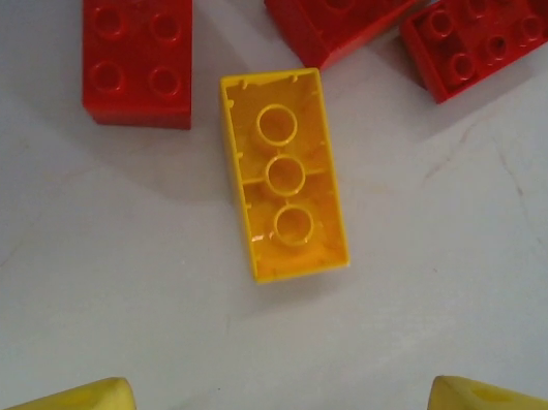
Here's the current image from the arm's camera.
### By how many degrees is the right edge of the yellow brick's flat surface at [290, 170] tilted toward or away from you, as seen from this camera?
away by 8 degrees

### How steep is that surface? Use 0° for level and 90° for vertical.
7 degrees

